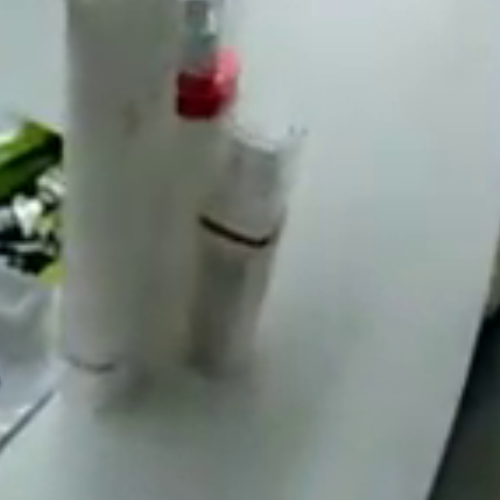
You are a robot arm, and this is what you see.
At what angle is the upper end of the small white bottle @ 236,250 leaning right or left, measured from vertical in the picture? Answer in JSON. {"direction": "right", "degrees": 12}
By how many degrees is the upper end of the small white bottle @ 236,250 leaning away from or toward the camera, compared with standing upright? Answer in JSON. {"direction": "away", "degrees": 2}
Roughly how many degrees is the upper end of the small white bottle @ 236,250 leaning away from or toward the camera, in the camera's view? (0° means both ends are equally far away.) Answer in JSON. {"direction": "toward", "degrees": 40}
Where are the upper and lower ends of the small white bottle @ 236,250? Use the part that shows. 258,127 and 208,372
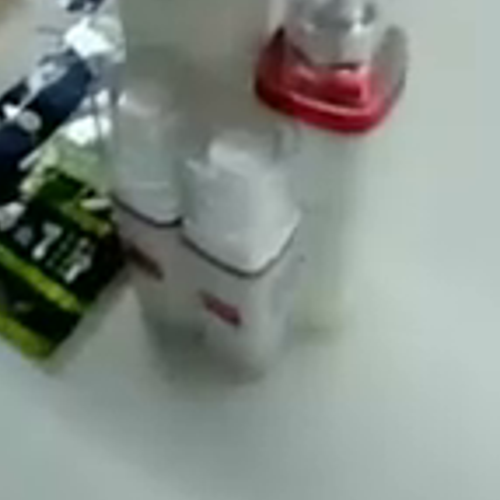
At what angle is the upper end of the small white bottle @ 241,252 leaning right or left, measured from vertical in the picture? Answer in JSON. {"direction": "left", "degrees": 4}
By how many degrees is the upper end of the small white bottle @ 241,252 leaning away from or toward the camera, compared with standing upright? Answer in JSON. {"direction": "away", "degrees": 7}
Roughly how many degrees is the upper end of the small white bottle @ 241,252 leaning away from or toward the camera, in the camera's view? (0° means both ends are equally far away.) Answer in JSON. {"direction": "toward", "degrees": 53}
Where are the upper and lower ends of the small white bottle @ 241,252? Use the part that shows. 235,131 and 251,372
